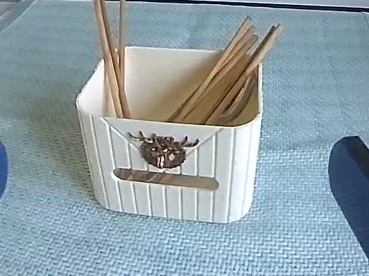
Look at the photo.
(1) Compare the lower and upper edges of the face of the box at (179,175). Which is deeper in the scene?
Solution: Lower
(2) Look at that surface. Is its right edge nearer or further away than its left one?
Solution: Nearer
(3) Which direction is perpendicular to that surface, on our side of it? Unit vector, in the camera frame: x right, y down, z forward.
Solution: x=-0.15, y=0.65, z=-0.74
